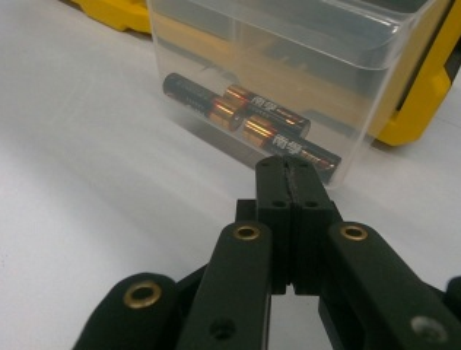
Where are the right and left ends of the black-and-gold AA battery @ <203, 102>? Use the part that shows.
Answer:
<240, 123> and <164, 80>
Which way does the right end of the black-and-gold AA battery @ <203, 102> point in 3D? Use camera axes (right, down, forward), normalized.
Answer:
[0.77, 0.50, -0.40]
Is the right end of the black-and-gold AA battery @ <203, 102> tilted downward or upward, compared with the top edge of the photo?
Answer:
Down
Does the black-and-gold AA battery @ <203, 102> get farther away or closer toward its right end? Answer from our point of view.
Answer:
Closer
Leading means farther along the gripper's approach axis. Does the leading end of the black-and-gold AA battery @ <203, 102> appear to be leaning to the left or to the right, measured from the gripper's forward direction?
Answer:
Left
